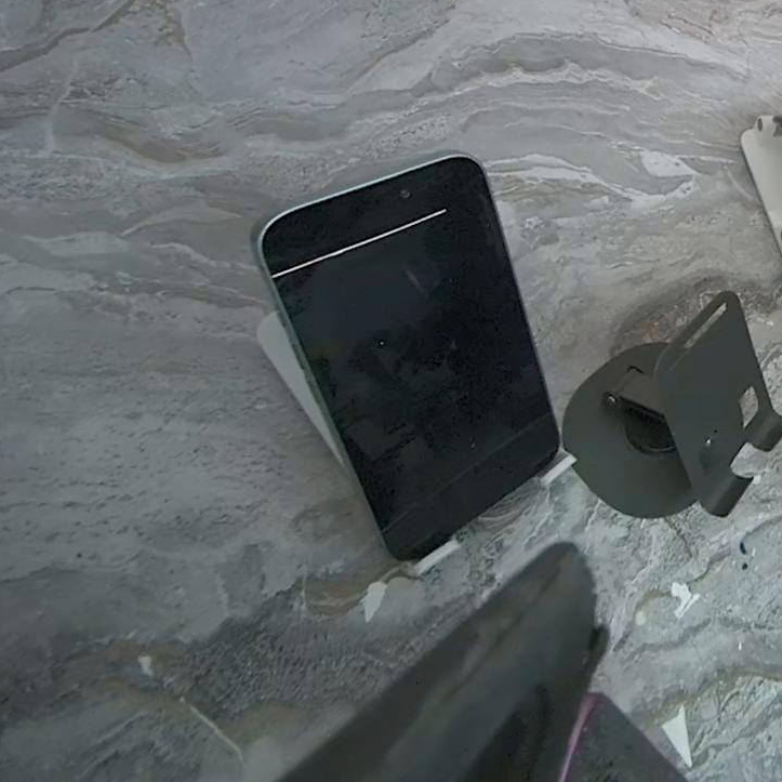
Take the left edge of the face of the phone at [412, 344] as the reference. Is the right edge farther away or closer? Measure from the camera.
farther away
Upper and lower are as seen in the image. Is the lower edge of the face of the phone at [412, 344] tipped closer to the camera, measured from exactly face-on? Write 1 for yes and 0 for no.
0
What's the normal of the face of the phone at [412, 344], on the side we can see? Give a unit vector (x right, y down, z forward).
[0.38, 0.37, -0.85]
